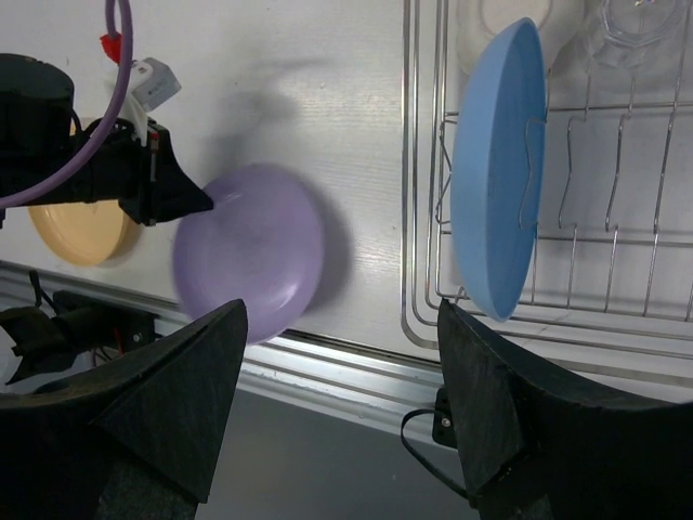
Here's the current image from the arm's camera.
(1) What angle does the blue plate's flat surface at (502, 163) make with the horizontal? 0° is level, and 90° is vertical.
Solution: 79 degrees
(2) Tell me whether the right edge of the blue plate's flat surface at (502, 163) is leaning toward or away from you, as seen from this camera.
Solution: away
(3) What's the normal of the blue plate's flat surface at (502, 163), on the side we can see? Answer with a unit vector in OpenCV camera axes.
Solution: [0.84, 0.10, -0.54]
